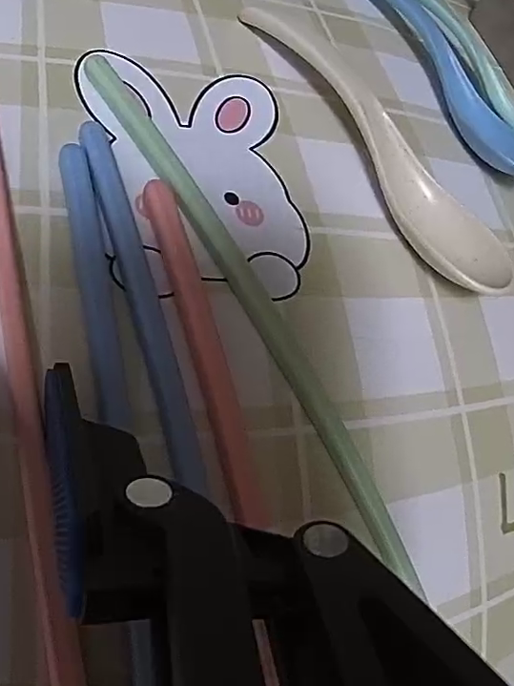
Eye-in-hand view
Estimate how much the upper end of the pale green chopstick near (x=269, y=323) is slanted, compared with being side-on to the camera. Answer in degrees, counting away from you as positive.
7
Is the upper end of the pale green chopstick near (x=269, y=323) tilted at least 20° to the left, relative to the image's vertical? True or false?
True.
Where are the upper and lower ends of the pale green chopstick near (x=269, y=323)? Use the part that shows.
(x=88, y=59) and (x=415, y=601)
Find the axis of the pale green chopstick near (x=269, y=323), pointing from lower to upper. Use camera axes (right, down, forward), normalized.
x=-0.53, y=-0.85, z=0.07
